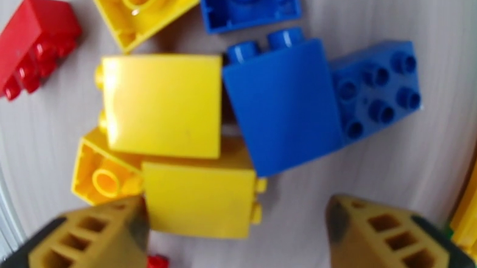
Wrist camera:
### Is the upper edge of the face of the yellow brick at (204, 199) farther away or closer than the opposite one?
Closer

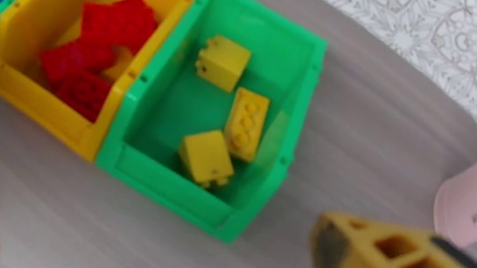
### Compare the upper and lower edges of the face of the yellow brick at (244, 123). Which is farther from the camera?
Upper

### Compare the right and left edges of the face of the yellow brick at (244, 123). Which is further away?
Right

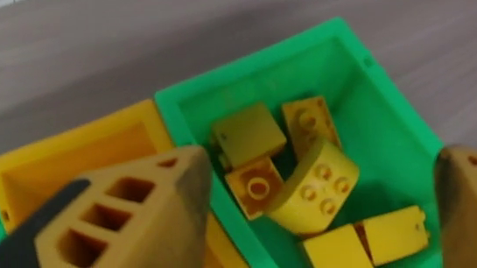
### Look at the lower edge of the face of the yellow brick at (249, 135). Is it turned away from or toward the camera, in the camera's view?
Toward

